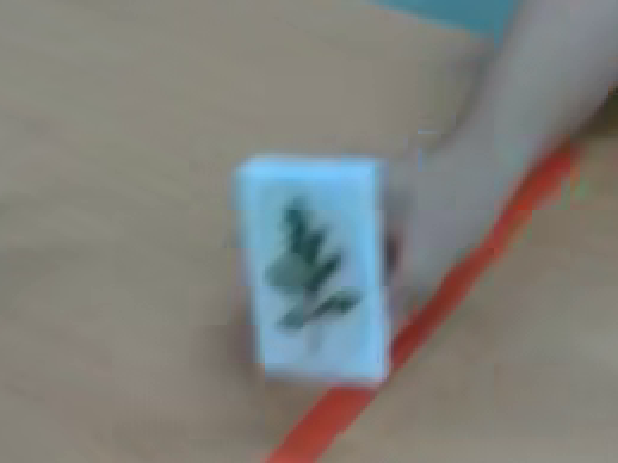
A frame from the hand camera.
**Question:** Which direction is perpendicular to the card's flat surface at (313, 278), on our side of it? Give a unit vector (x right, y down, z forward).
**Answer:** (-0.29, 0.37, -0.88)

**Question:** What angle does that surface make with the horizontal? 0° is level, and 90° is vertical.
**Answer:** 74°

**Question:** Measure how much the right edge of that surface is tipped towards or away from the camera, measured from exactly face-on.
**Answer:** 18° towards

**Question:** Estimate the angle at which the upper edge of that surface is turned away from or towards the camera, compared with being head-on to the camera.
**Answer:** 26° towards

